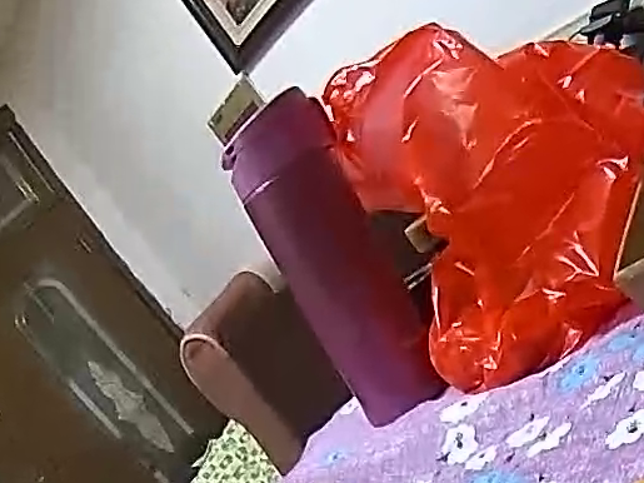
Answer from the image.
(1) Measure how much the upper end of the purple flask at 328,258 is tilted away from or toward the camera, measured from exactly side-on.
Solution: Away from the camera by 1°.
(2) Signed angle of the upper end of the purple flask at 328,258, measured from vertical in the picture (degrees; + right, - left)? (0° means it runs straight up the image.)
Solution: -25
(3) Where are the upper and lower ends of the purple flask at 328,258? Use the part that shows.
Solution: 259,103 and 405,412
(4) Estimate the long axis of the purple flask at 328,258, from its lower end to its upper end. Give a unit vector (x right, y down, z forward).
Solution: x=-0.46, y=-0.89, z=0.05
